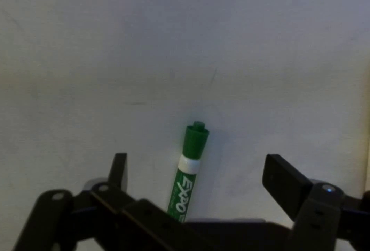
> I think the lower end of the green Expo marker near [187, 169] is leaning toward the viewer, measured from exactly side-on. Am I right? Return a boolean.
false
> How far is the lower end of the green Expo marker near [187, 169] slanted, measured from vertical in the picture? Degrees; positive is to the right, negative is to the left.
-14
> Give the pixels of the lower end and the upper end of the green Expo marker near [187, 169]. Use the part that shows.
[175, 220] and [199, 121]
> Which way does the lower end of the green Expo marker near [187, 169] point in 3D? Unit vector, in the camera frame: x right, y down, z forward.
(-0.22, 0.95, 0.24)
